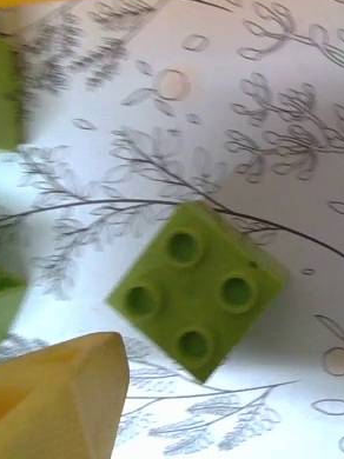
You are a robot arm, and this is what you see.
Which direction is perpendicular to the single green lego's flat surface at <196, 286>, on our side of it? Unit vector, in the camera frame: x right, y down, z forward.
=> x=-0.26, y=0.06, z=-0.96
